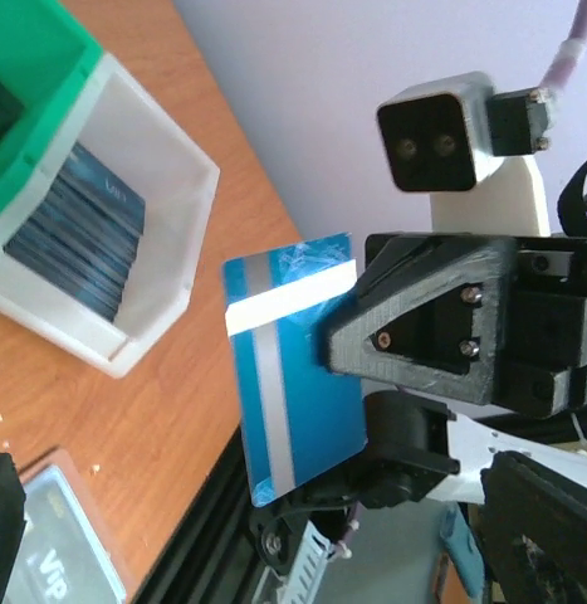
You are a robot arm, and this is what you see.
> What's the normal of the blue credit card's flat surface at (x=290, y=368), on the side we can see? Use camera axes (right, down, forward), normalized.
[0.63, 0.10, -0.77]
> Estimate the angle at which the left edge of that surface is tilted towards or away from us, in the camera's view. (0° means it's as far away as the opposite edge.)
towards by 40°
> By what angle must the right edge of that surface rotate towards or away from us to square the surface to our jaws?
turn it towards us by 34°
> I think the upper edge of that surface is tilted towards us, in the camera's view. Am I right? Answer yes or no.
yes
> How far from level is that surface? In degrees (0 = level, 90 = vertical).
31°
